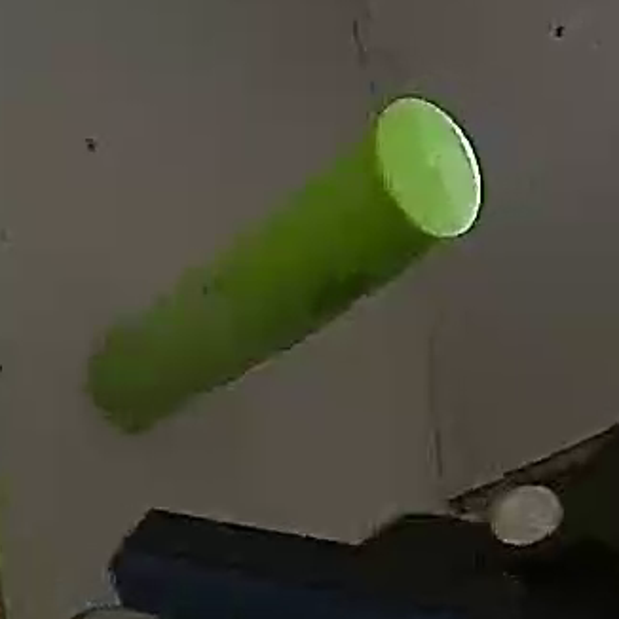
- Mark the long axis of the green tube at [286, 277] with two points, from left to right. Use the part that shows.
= [97, 406] and [467, 139]
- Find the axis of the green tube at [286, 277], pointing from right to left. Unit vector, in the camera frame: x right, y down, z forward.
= (-0.56, 0.33, 0.76)
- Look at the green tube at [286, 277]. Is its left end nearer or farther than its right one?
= farther
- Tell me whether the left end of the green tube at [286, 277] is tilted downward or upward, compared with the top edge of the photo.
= down
